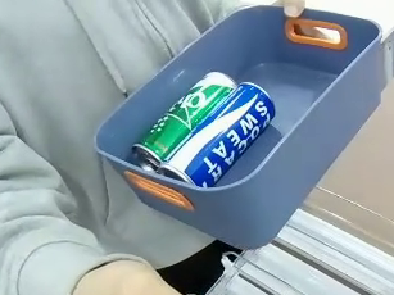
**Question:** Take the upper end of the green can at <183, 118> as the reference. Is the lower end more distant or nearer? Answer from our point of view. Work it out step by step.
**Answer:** Ends: lower <140, 164>; upper <227, 74>
Axis, upper to lower (right, down, forward): (-0.63, 0.69, -0.36)
Result: nearer

